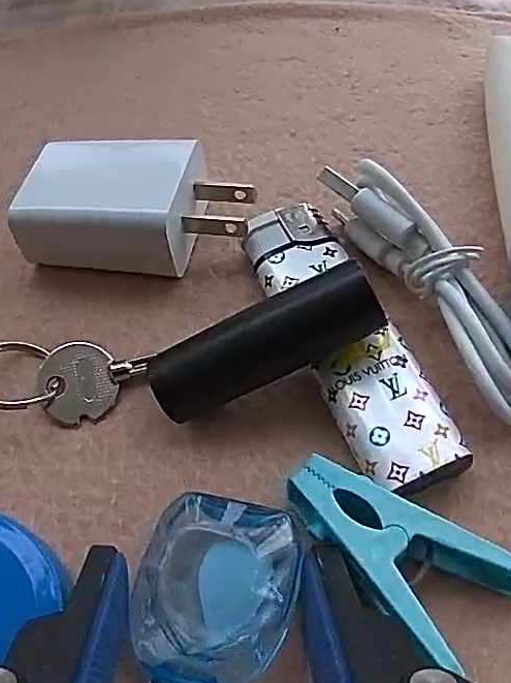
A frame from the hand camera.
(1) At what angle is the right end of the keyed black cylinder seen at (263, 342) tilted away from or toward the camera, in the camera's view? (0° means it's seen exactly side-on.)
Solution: Toward by 7 deg
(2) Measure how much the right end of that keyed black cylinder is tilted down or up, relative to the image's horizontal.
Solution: Up by 26 deg
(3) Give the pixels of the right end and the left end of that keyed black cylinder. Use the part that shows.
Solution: (373, 290) and (154, 395)
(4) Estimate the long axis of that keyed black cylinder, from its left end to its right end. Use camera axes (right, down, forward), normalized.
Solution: [0.89, -0.43, -0.13]
